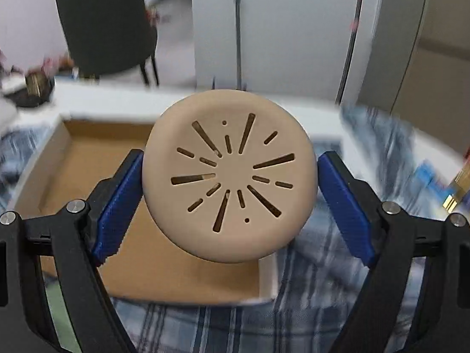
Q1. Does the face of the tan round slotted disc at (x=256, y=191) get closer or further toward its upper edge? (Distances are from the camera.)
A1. Further

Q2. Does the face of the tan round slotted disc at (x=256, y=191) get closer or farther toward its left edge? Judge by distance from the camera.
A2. Closer

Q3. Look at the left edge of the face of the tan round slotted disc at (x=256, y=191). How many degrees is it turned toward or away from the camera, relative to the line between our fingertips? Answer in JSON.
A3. {"direction": "toward", "degrees": 6}

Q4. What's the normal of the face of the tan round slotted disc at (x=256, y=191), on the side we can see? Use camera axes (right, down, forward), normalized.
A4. [0.13, -0.31, -0.94]

